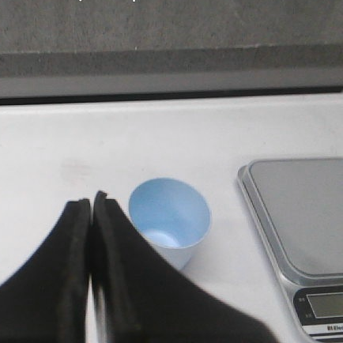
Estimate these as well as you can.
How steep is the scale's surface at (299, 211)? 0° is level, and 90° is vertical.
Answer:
3 deg.
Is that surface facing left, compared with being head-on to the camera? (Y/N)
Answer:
N
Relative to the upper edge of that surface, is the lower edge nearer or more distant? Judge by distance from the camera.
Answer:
Nearer.
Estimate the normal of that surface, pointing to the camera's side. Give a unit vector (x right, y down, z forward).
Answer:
(0.12, -0.63, -0.77)
